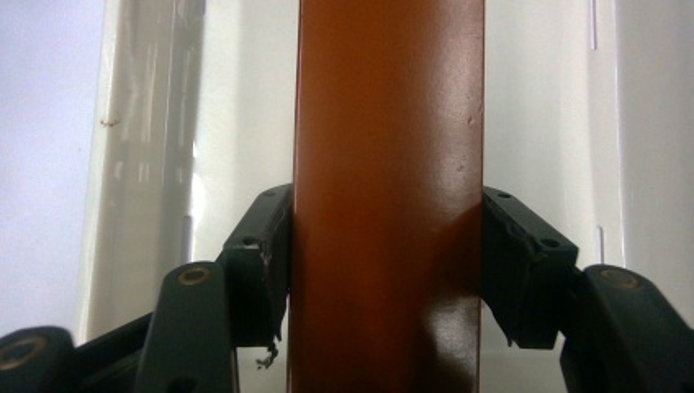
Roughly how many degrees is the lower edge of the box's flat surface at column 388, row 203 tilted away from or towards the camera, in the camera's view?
0 degrees.
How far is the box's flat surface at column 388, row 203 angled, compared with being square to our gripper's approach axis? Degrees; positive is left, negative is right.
-3
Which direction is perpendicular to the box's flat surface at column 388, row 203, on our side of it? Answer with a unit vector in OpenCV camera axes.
[0.06, -0.03, -1.00]
